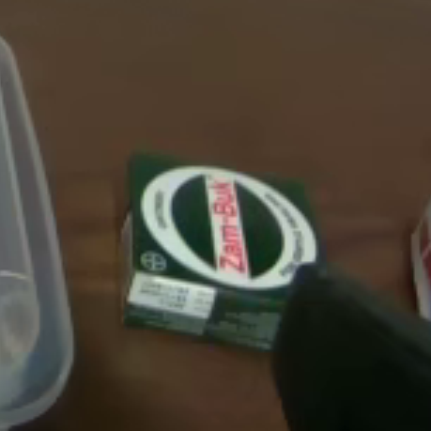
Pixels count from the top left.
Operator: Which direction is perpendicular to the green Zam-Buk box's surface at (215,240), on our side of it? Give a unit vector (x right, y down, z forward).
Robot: (0.27, -0.67, -0.69)
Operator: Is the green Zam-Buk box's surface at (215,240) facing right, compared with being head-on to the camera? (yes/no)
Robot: Yes.
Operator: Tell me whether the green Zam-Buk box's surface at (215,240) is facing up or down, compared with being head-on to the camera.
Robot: Up.
